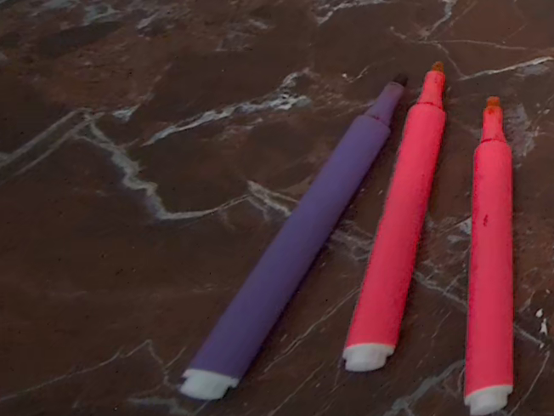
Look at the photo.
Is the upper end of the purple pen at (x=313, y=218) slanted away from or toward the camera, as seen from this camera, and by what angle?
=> away by 15°
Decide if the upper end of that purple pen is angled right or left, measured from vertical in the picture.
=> right
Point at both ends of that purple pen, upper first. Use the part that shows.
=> (x=403, y=78) and (x=198, y=398)
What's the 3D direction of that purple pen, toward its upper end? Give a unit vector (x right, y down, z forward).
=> x=0.44, y=-0.86, z=0.24
